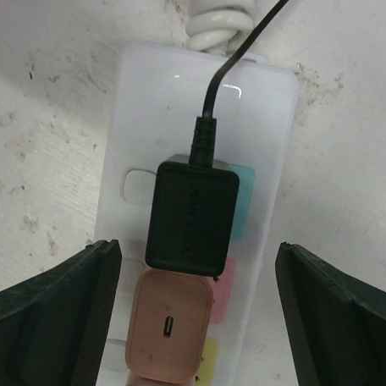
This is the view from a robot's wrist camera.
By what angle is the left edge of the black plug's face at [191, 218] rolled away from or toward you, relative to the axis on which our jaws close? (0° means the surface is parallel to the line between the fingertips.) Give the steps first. Normal (right, down, forward): (-0.03, 0.15, -0.99)
Line between the fingertips: (1.00, 0.00, -0.02)
Result: 0°
